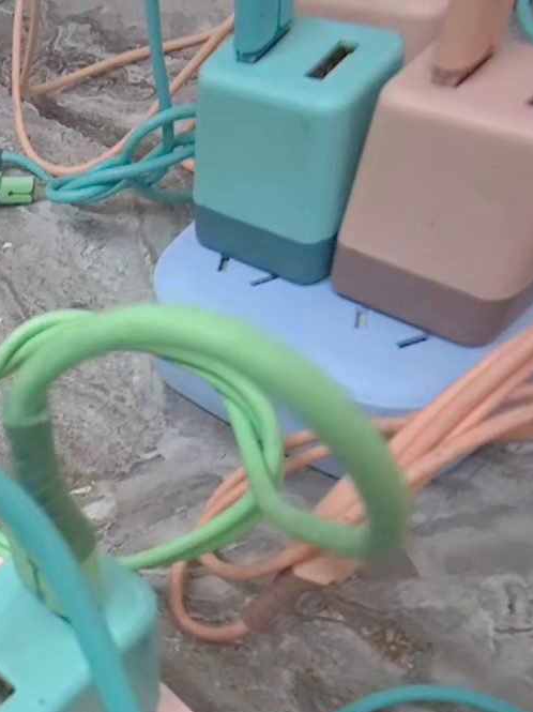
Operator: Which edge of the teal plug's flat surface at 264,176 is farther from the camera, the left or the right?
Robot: the left edge
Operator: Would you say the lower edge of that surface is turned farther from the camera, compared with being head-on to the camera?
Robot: yes
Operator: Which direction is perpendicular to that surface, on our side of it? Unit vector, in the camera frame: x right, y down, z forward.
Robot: (-0.56, 0.57, -0.60)
